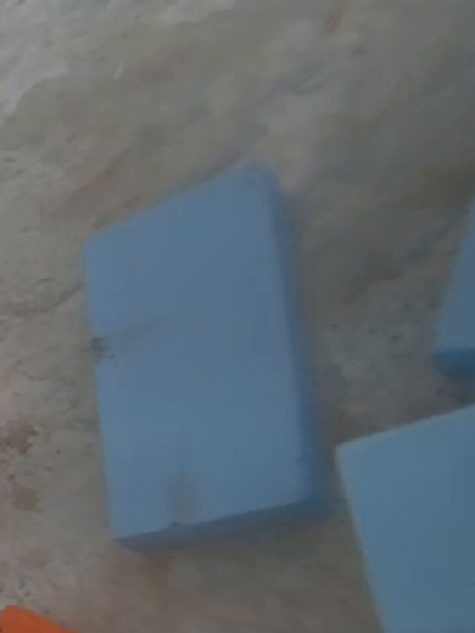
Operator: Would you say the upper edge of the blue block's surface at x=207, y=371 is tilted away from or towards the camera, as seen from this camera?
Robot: Away
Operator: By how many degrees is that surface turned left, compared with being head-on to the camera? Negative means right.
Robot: 17
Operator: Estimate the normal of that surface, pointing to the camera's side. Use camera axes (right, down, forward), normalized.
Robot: x=-0.27, y=-0.31, z=-0.91
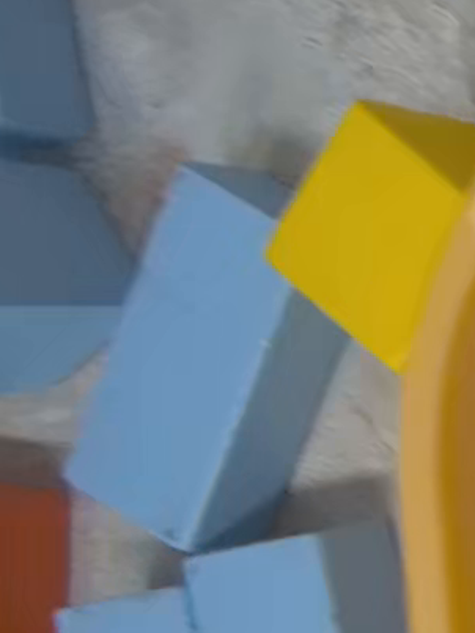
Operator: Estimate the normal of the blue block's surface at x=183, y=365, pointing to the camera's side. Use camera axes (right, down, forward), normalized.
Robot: x=-0.78, y=0.05, z=-0.62
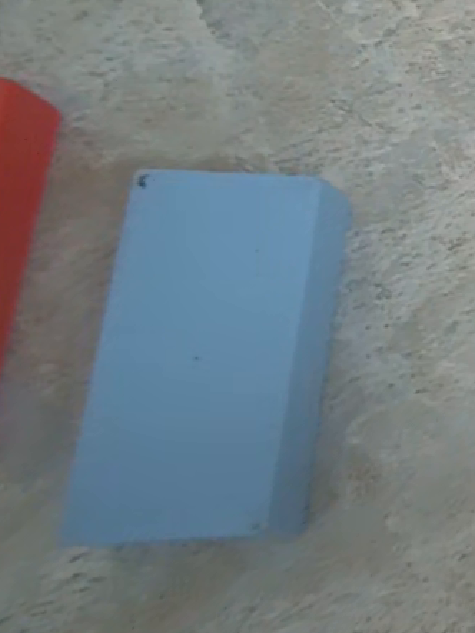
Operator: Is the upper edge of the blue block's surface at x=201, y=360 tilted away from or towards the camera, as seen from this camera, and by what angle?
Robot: Away by 11 degrees
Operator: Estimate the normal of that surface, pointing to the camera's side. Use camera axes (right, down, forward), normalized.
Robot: x=-0.40, y=-0.20, z=-0.90
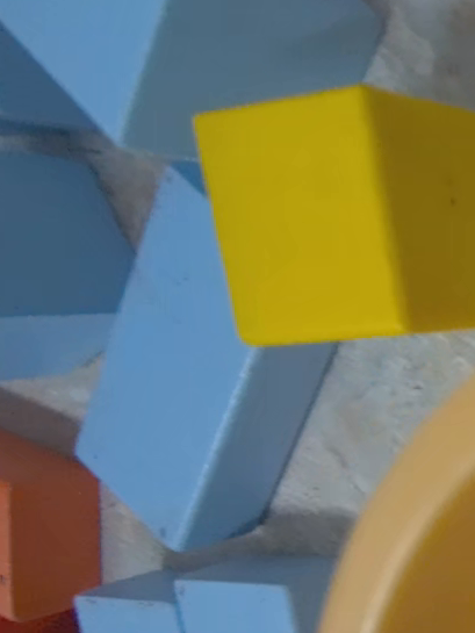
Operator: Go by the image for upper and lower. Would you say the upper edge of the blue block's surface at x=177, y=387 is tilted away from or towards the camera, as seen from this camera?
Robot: Towards
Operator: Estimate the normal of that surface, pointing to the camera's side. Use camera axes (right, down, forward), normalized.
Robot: x=-0.83, y=0.09, z=-0.55
